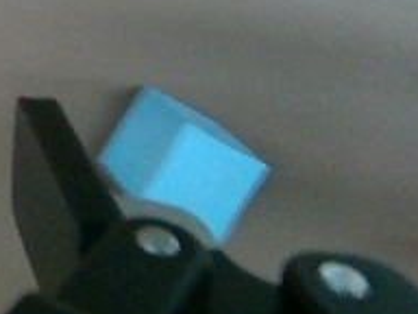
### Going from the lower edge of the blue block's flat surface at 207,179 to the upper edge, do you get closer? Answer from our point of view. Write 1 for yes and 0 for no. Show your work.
Normal (right, down, forward): [0.37, 0.40, -0.84]
Result: 1

